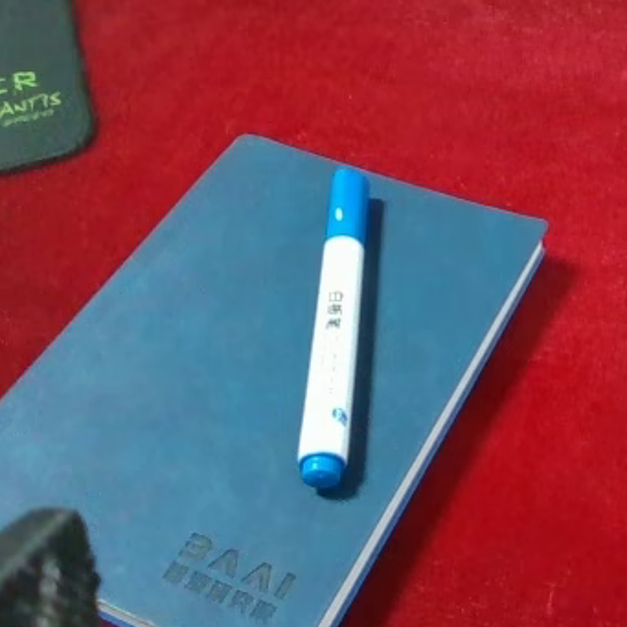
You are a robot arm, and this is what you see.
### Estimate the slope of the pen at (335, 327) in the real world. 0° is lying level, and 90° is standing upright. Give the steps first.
Ends: upper (351, 169); lower (318, 488)
Axis, lower to upper (right, down, forward): (0.09, -0.77, 0.63)
Up: (-0.14, -0.62, -0.77)
Result: 1 degree.

